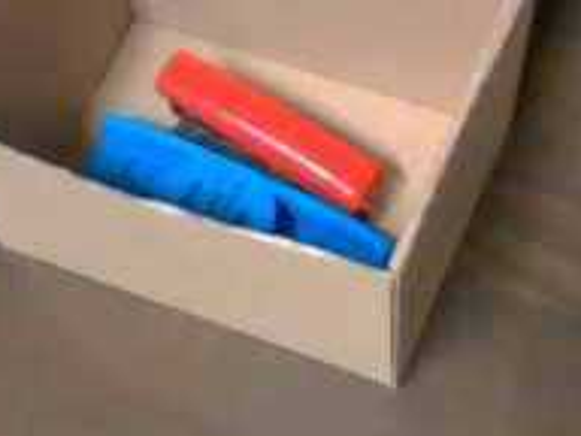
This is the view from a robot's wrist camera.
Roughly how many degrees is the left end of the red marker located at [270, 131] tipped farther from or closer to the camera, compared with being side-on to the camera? Farther from the camera by 18°.
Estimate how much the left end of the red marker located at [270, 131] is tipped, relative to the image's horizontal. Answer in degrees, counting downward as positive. -32
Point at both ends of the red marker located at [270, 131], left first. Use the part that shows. [164, 65] and [371, 195]
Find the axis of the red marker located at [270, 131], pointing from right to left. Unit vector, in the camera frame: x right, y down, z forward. x=-0.83, y=-0.50, z=0.25
